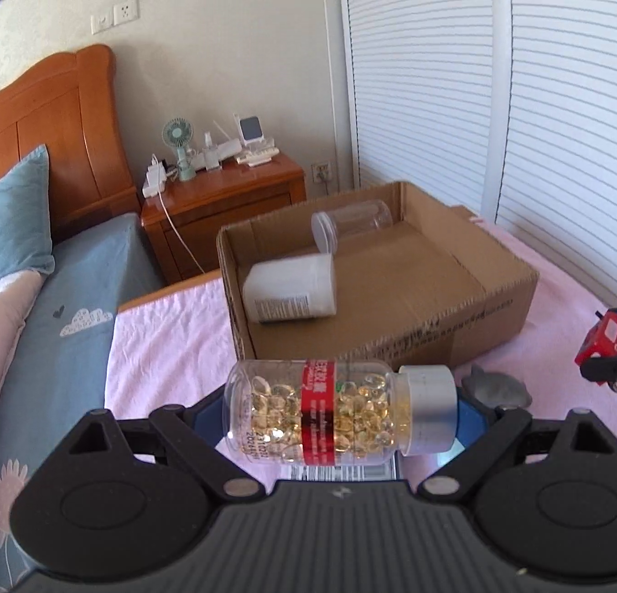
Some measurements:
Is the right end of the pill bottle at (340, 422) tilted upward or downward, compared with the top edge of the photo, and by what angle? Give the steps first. Ends: right (457, 414); left (223, 420)
Result: 1 degree upward.
